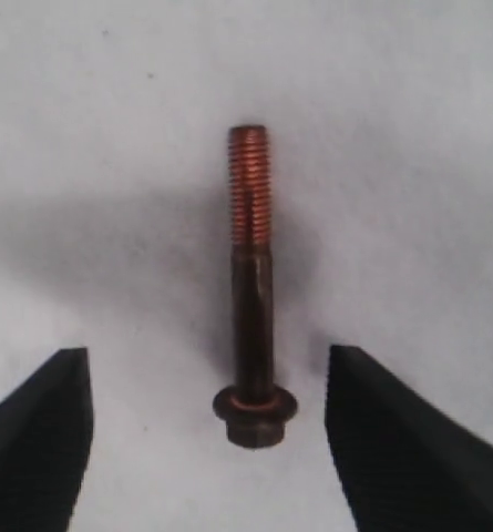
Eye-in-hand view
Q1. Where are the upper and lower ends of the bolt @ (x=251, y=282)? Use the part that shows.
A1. (x=248, y=125) and (x=255, y=448)

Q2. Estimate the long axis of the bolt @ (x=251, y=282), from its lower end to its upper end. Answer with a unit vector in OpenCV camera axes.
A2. [-0.02, -0.99, -0.15]

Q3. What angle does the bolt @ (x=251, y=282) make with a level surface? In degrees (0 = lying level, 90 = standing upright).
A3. 8°

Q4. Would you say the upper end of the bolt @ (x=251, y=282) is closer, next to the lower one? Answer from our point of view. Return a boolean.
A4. True

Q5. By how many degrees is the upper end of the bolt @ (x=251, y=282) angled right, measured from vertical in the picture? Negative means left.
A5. -1

